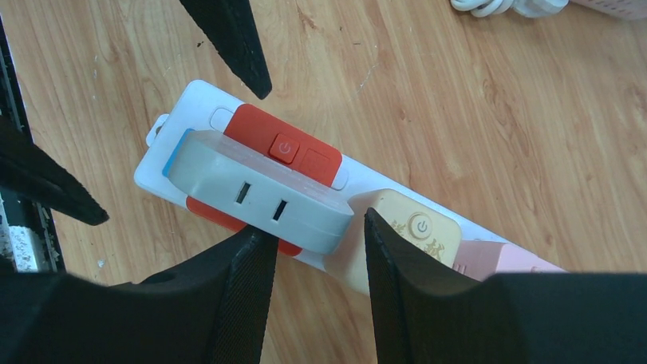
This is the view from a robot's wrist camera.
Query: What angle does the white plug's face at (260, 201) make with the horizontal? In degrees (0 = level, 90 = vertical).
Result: 18°
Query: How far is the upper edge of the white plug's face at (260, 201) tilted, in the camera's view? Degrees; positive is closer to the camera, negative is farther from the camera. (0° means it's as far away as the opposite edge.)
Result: 13
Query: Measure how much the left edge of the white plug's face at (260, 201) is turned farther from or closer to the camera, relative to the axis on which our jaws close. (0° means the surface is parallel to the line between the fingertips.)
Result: 8° closer to the camera
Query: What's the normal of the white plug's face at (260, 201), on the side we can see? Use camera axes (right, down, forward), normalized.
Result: (0.10, 0.17, -0.98)
